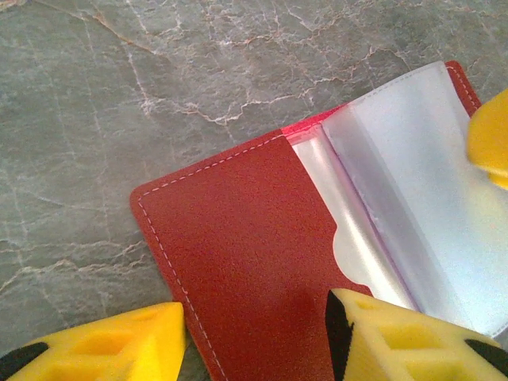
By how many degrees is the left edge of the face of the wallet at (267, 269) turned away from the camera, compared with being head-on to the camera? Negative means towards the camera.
-15
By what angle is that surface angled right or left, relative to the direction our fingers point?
Right by 16°
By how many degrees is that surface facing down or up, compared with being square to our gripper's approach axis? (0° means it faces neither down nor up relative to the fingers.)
Up by 36°
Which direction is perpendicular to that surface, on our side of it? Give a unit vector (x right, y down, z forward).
[0.22, -0.17, -0.96]
